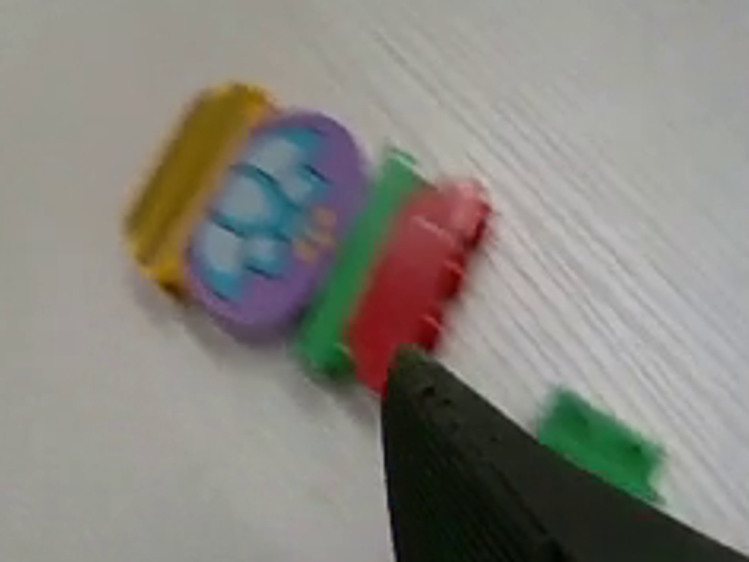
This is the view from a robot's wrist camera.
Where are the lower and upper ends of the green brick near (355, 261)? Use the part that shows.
(304, 368) and (407, 154)
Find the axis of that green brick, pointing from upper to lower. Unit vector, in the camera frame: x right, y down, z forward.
x=-0.43, y=0.89, z=-0.17
